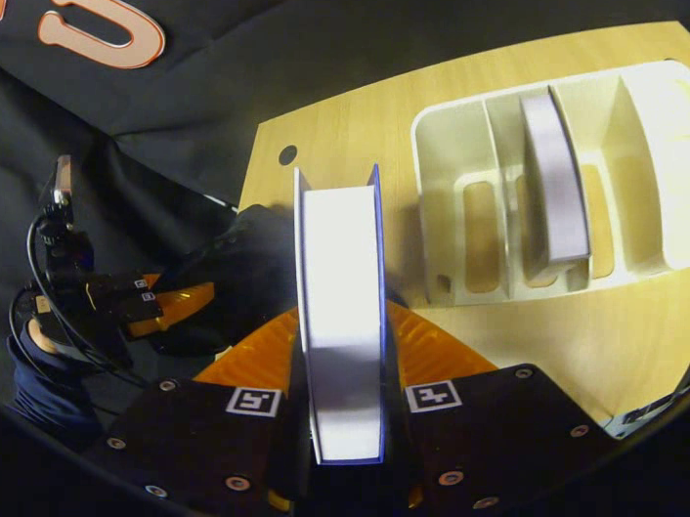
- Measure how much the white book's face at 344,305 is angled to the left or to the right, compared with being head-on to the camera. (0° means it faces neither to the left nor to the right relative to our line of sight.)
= 0°
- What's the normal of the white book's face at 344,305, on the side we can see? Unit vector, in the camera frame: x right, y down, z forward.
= x=0.00, y=-0.04, z=-1.00
